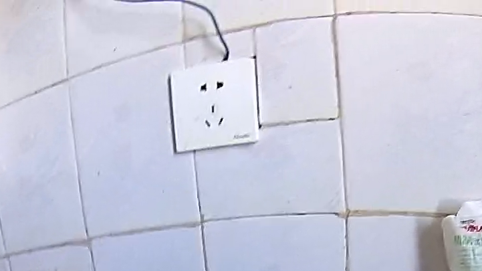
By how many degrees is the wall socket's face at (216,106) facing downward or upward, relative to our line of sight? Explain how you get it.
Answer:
Normal (right, down, forward): x=-0.36, y=-0.03, z=-0.93
Result: 5° up.
